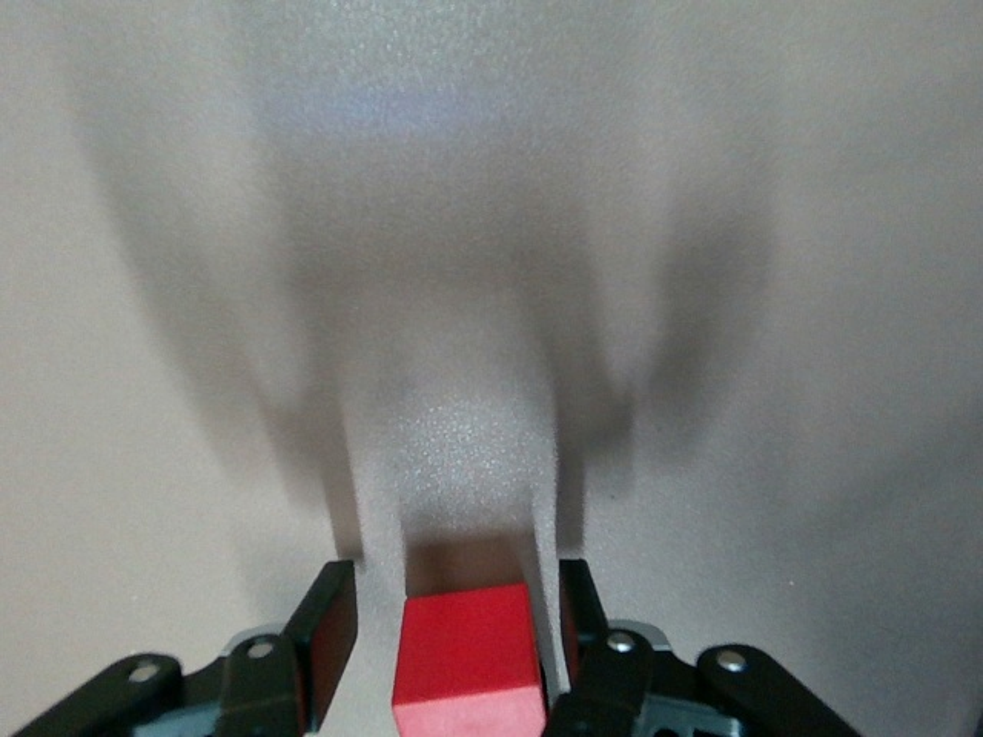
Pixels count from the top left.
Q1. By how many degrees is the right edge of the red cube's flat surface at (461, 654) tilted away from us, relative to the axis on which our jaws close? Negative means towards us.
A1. -6

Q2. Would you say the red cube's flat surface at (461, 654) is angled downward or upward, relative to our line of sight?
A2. up

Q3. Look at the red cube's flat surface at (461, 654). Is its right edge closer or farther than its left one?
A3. closer

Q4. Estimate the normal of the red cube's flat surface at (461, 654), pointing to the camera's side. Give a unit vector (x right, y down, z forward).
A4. (-0.12, -0.95, -0.30)

